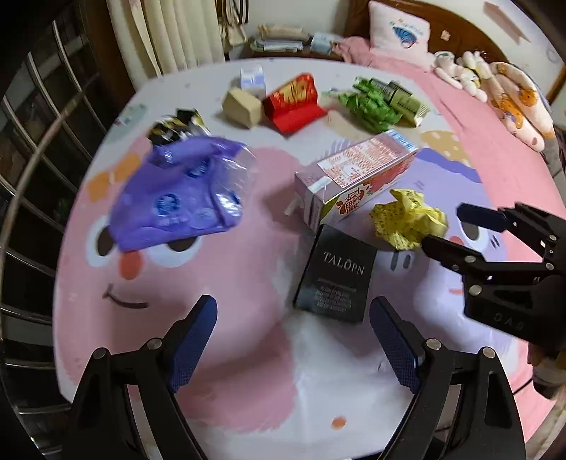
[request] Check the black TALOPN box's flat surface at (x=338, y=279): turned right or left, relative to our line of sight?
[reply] right
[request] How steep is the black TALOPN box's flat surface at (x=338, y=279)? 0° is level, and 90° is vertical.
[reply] 9 degrees
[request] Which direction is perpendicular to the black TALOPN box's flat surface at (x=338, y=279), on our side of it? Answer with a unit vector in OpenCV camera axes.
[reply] [0.12, -0.29, -0.95]
